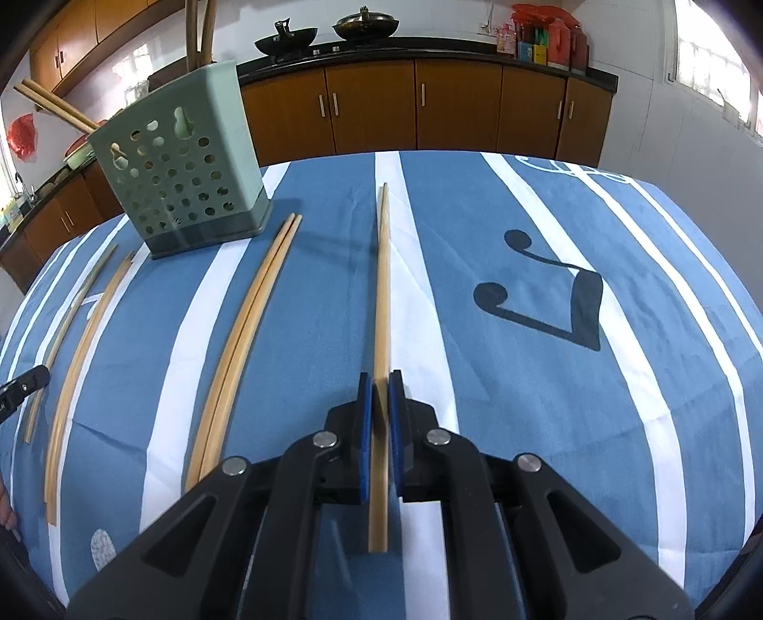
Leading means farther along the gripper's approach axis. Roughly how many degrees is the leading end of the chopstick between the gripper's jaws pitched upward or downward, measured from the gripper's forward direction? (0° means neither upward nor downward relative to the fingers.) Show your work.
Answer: Ends: upper (385,182); lower (378,552)
Axis, lower to upper (right, down, forward): [0.02, -0.76, 0.65]
Fingers: [-0.01, -0.25, 0.97]
Result: Up by 35°.
